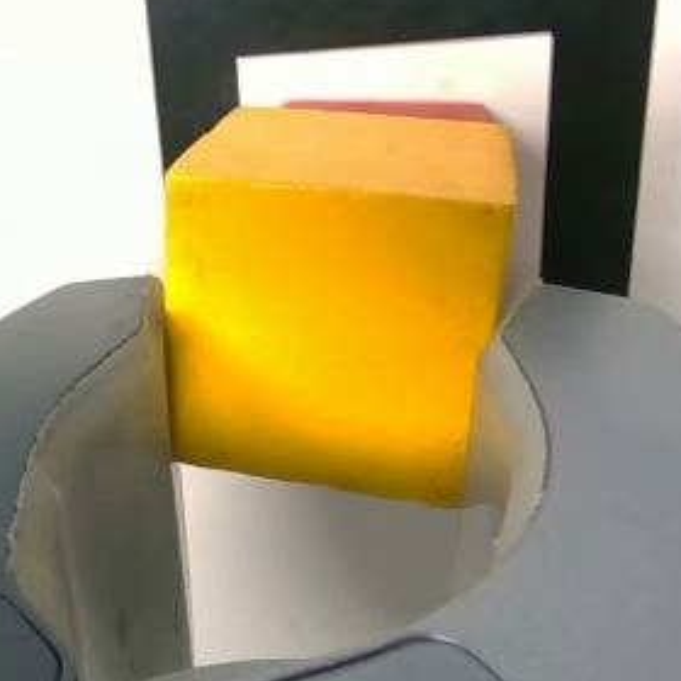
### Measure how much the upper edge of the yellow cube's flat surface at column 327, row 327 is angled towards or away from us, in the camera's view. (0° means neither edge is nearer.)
15° towards

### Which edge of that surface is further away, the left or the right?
Left

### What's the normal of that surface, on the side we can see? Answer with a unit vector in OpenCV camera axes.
x=-0.15, y=0.27, z=-0.95

